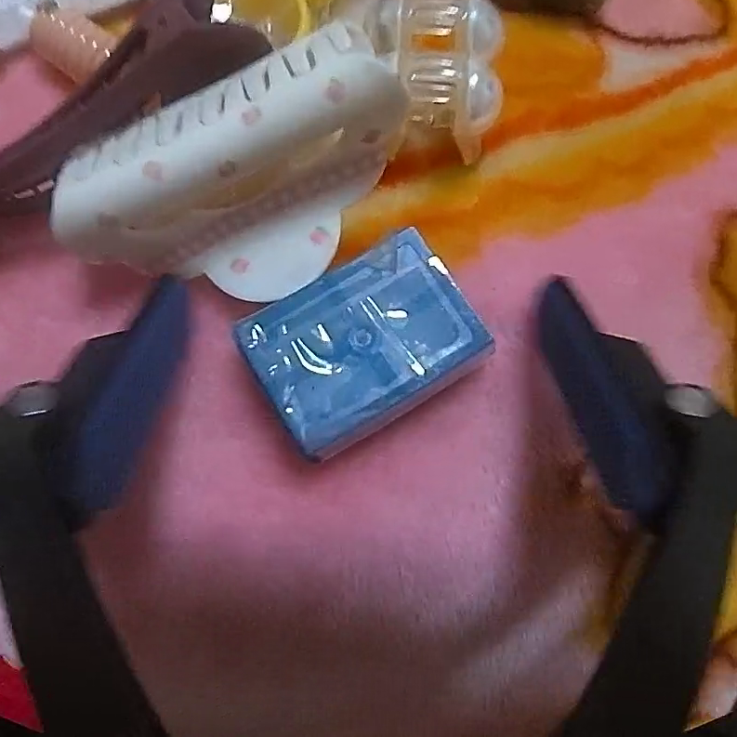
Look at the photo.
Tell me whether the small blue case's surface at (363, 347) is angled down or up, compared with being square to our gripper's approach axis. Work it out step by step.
Normal (right, down, forward): [-0.01, -0.10, -0.99]
Fingers: [-0.01, -0.61, 0.79]
Result: up
